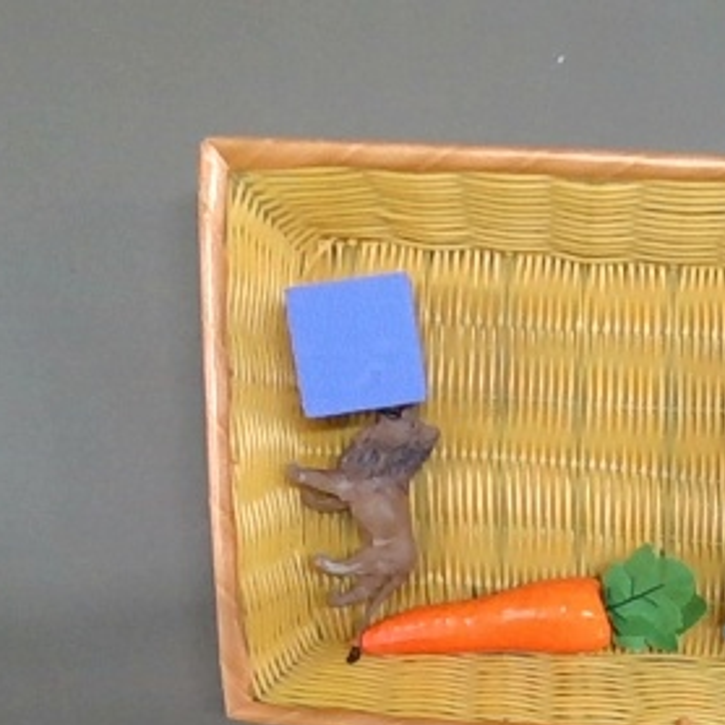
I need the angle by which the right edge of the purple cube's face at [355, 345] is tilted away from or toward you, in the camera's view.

Toward me by 8 deg

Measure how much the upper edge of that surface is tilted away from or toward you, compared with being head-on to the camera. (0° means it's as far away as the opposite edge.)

Away from me by 5 deg

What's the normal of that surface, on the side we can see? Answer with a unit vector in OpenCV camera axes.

x=-0.13, y=-0.07, z=-0.99

